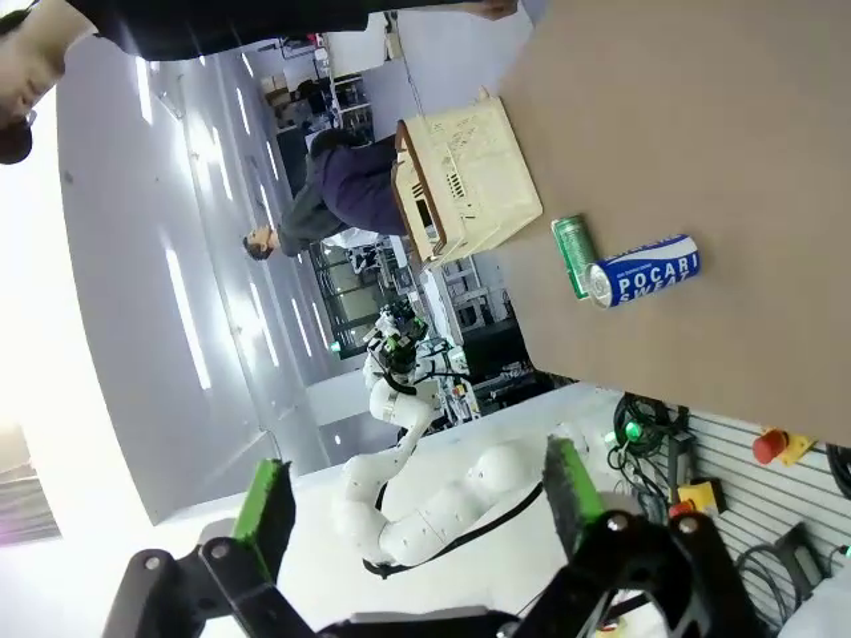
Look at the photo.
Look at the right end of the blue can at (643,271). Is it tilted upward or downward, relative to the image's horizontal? up
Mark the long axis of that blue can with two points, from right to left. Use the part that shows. (698,251) and (588,291)
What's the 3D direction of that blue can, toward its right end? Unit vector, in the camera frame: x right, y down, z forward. (0.94, -0.32, 0.06)
